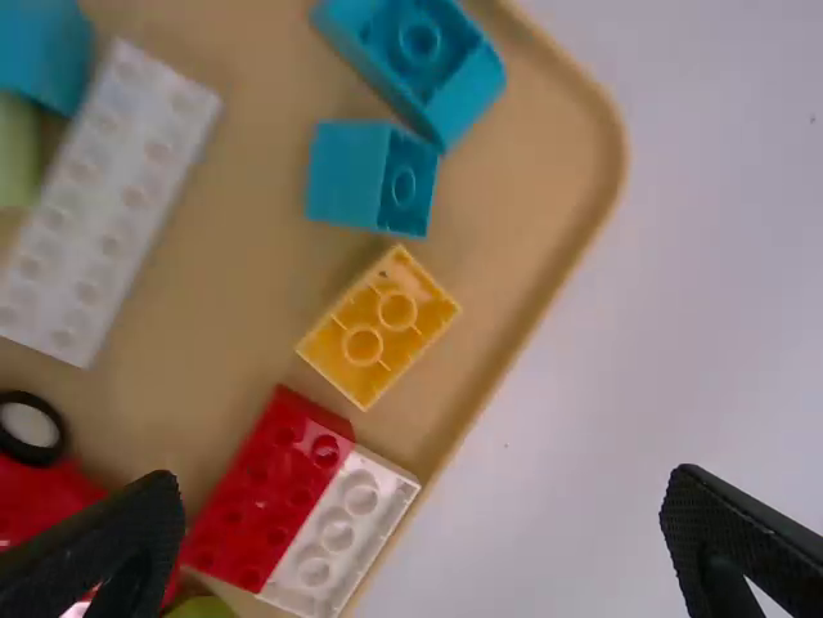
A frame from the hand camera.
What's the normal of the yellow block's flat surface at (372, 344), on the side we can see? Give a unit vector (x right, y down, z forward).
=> x=0.23, y=0.17, z=-0.96
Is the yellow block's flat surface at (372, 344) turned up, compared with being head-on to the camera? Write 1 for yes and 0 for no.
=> 0
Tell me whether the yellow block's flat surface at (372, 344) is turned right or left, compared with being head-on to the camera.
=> right
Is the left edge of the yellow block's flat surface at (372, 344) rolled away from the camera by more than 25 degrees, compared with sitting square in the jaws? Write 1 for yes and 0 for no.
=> 0
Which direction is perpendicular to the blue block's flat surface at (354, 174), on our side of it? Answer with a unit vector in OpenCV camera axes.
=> x=-0.55, y=0.05, z=-0.83
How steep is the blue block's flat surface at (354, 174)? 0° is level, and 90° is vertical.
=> 45 degrees
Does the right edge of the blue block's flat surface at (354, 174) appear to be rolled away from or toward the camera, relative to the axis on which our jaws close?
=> toward
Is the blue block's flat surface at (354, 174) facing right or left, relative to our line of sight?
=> left
